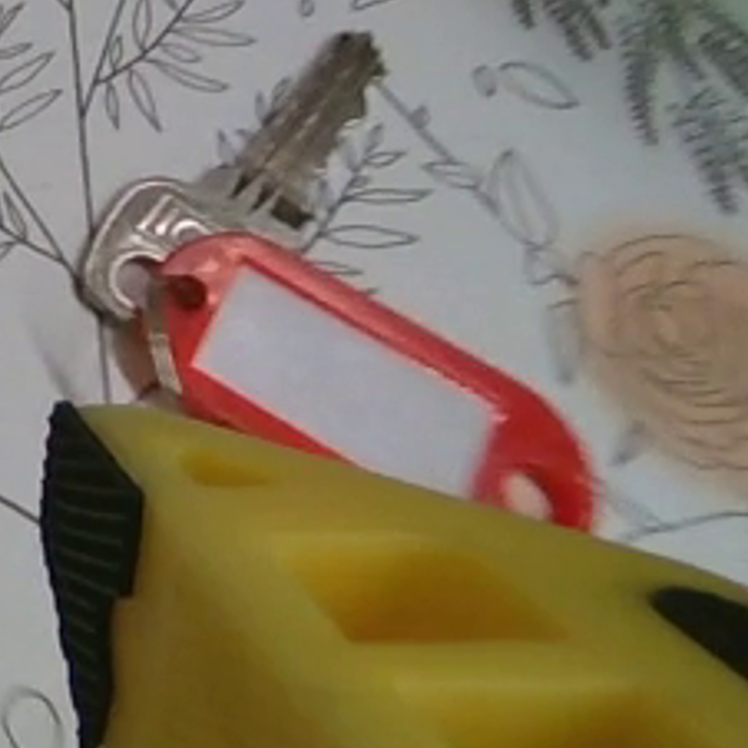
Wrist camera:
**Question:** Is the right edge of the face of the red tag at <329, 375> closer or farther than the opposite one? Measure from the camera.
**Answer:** Farther

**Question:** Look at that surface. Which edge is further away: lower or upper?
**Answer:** The upper edge

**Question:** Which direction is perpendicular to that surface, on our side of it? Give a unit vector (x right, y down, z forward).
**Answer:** [0.45, -0.26, -0.85]

